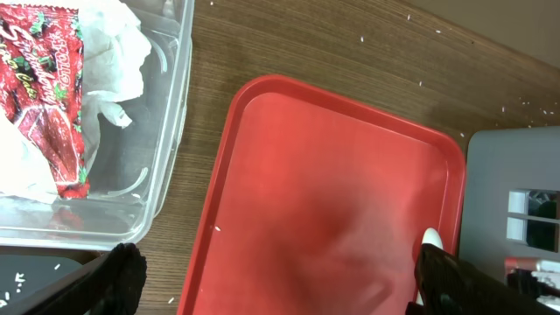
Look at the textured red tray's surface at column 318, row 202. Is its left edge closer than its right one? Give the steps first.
Normal (right, down, forward): (0.29, -0.04, -0.96)
Result: yes
